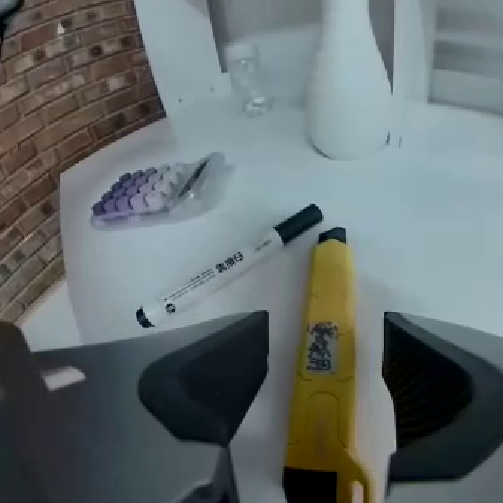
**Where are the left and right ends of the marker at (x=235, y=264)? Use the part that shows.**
(x=139, y=324) and (x=320, y=211)

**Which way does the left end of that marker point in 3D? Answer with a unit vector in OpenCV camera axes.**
(-0.85, 0.53, -0.07)

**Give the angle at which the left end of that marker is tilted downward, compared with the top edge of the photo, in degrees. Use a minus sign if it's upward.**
32

